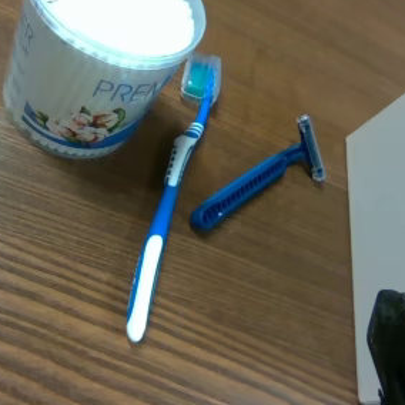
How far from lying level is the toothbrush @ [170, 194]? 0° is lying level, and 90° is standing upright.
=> 1°
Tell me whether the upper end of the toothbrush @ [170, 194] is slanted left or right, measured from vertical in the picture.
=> Right
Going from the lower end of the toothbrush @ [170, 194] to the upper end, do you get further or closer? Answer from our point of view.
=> Further
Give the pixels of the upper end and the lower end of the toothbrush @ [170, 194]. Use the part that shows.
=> [213, 56] and [125, 339]
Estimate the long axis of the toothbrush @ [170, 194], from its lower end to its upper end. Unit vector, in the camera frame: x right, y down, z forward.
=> x=0.21, y=-0.80, z=0.56
